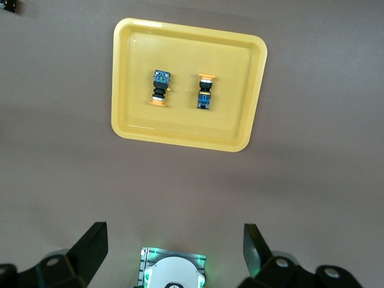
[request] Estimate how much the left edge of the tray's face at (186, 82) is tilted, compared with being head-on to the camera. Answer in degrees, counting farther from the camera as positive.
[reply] 2
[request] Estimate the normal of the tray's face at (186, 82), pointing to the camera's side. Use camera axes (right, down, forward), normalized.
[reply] x=-0.01, y=0.29, z=-0.96
